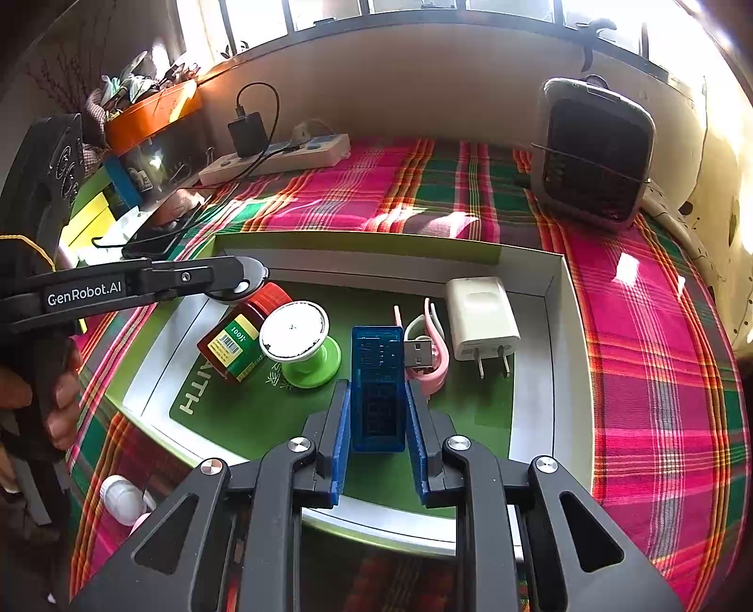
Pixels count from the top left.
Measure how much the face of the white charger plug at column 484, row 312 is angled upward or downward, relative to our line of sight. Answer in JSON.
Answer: {"direction": "up", "degrees": 37}
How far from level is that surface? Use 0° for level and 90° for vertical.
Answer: 3 deg.
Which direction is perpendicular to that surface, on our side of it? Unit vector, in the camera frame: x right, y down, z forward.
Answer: [-0.10, -0.61, -0.78]
